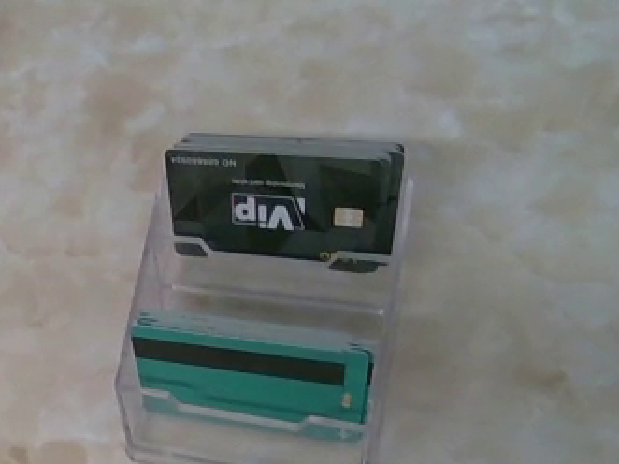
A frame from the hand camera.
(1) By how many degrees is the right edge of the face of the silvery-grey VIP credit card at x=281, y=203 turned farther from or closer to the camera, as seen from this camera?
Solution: closer to the camera by 12°
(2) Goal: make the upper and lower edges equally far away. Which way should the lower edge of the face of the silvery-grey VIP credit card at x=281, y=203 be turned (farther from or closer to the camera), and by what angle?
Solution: turn it closer to the camera by 33°
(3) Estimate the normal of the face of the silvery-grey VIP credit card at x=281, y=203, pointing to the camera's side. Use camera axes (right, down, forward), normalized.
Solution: x=-0.15, y=0.57, z=-0.81
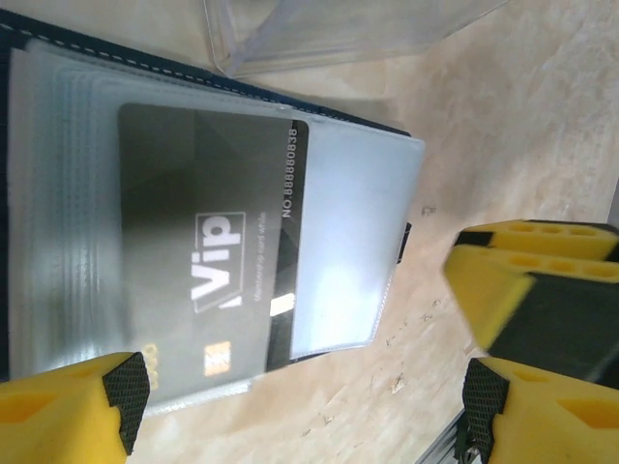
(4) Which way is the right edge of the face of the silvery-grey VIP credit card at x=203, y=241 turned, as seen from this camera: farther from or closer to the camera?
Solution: farther from the camera
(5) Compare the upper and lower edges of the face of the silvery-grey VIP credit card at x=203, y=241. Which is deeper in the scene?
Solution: the lower edge
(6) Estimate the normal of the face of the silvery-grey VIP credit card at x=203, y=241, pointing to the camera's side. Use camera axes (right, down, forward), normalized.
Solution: x=0.57, y=0.25, z=-0.78
